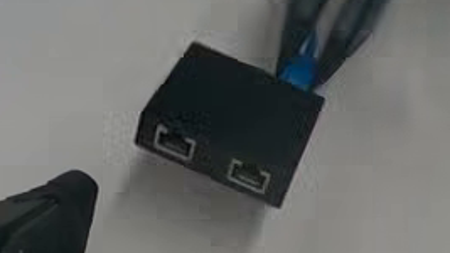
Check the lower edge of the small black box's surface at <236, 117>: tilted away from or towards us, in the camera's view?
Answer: towards
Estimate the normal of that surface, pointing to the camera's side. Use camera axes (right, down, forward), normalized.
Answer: x=0.11, y=-0.61, z=-0.78
